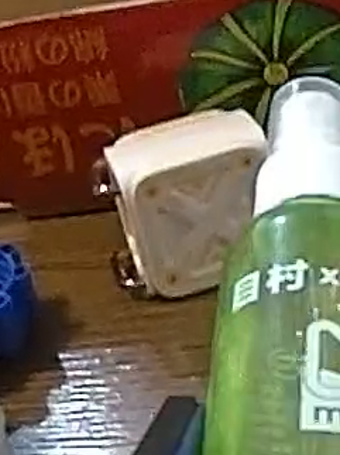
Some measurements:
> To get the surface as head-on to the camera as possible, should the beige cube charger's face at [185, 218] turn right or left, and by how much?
turn it left by 14°
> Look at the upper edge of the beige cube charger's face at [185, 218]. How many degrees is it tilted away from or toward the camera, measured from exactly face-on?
toward by 22°
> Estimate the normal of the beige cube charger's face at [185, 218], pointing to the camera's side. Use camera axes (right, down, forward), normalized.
(0.21, 0.38, -0.90)
